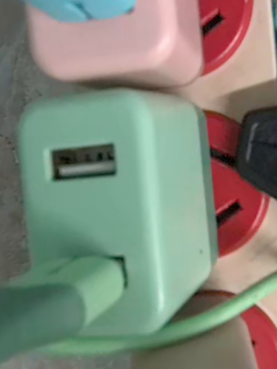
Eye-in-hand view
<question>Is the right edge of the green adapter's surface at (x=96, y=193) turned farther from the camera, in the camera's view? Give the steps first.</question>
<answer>Normal (right, down, forward): [-0.24, 0.07, -0.97]
Result: no</answer>
